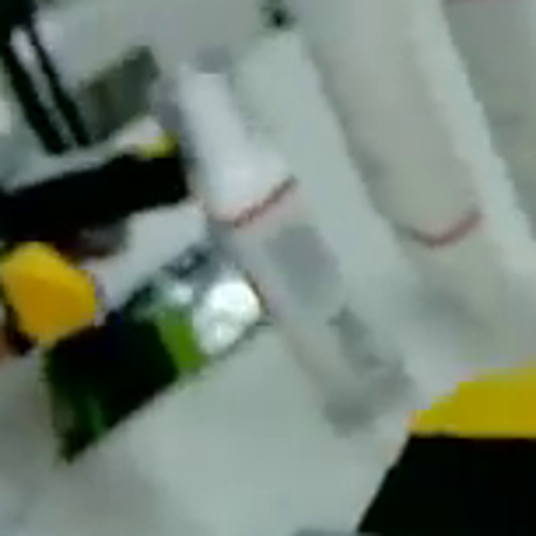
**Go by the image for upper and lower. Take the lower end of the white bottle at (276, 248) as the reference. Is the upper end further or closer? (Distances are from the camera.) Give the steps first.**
Ends: upper (188, 67); lower (384, 418)
Axis, lower to upper (right, down, forward): [-0.47, -0.80, -0.37]
Result: Closer

